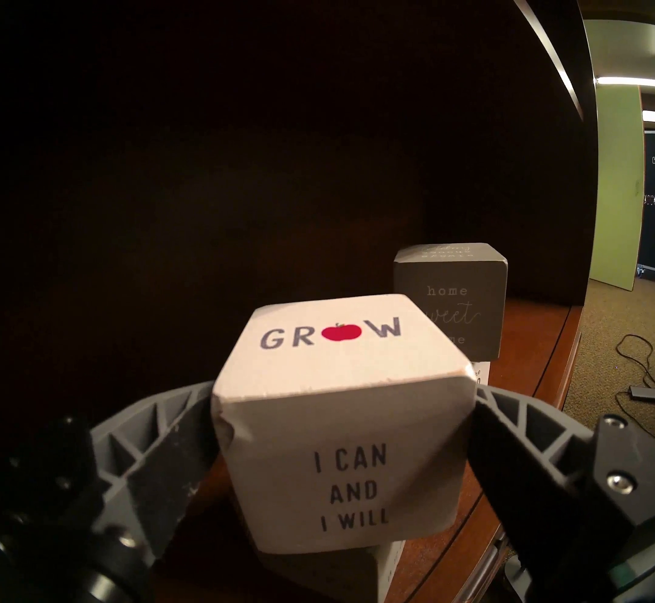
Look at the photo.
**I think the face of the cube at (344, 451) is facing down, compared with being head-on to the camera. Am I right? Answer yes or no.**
Yes

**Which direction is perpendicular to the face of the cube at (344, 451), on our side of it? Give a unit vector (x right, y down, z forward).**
(0.06, 0.27, -0.96)

